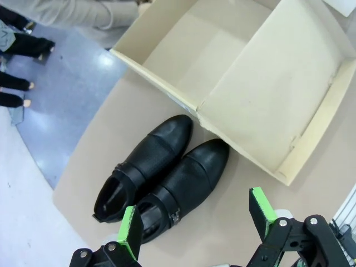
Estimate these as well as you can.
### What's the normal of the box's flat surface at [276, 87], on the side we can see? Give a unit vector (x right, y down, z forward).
(0.22, 0.28, -0.93)

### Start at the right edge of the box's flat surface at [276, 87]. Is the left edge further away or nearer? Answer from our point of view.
Nearer

